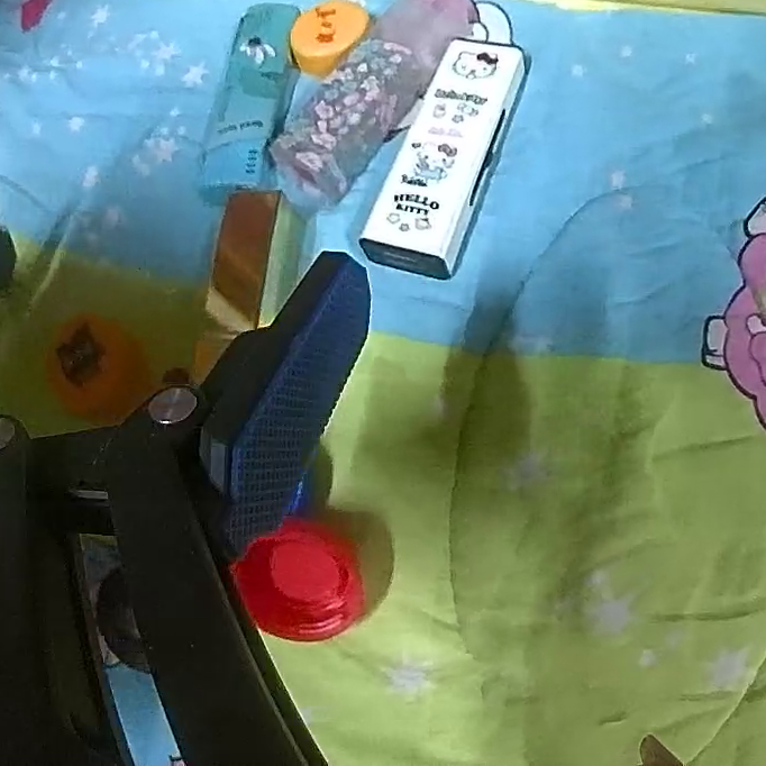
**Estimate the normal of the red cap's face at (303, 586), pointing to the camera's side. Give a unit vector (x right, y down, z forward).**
[-0.16, -0.13, -0.98]

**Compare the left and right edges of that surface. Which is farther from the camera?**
left

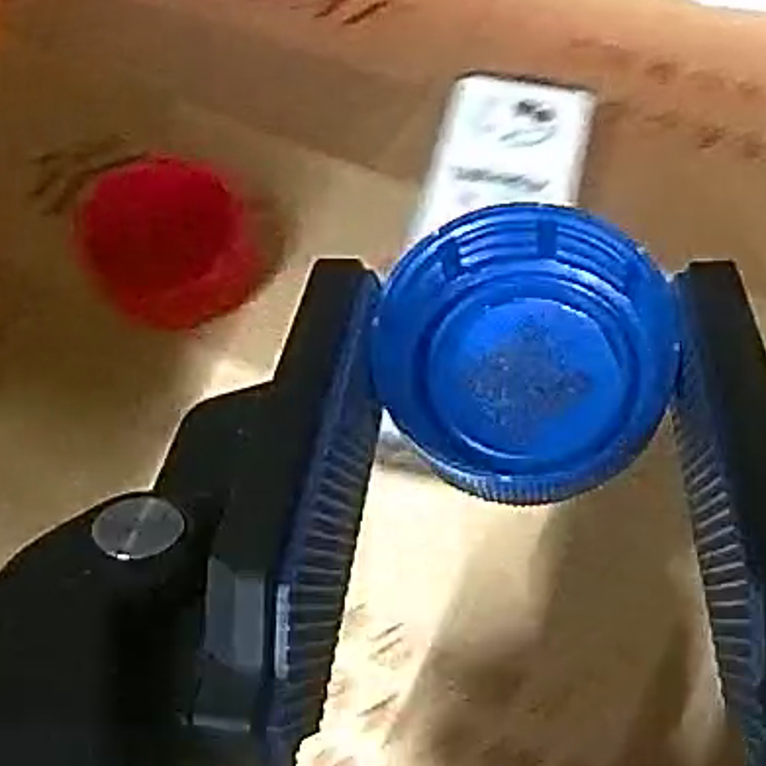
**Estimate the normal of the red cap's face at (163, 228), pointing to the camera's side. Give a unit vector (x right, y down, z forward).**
[-0.07, -0.35, -0.93]

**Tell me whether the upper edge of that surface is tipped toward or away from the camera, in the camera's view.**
away

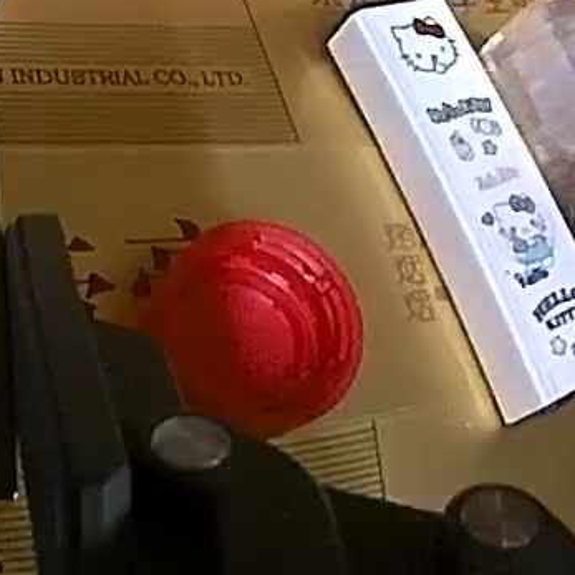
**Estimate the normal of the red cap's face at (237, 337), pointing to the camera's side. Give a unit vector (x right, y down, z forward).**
[0.51, -0.22, -0.83]

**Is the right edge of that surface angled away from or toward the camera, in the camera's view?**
away

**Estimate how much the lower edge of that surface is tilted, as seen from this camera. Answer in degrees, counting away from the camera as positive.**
-11

